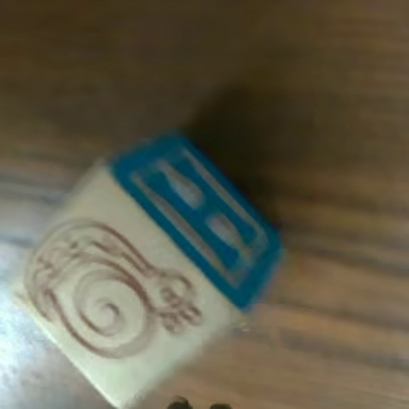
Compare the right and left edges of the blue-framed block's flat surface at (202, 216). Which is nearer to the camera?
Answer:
The left edge.
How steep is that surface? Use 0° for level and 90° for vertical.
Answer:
90°.
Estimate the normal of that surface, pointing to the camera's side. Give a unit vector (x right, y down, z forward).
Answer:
x=0.66, y=-0.62, z=-0.42
